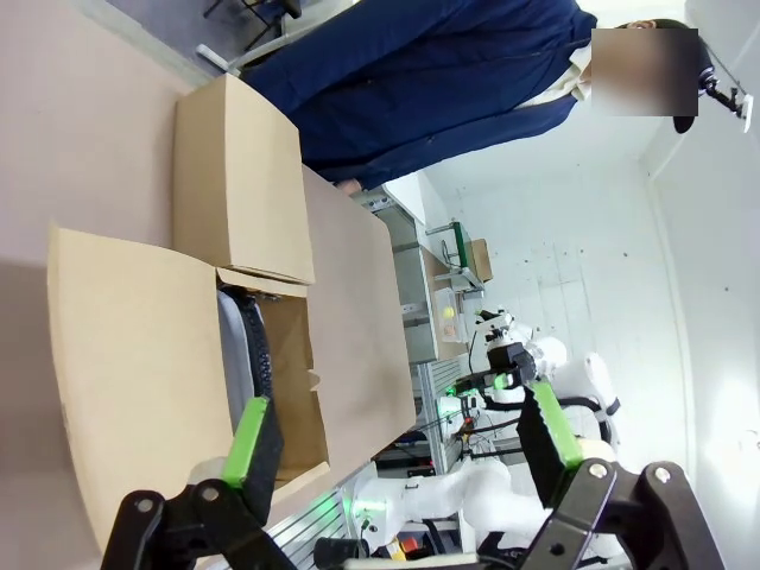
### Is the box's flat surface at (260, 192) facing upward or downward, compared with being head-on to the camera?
Upward.

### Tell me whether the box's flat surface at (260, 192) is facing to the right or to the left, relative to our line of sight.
To the right.

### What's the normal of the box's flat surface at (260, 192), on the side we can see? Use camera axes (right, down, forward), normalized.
[0.93, -0.17, -0.32]

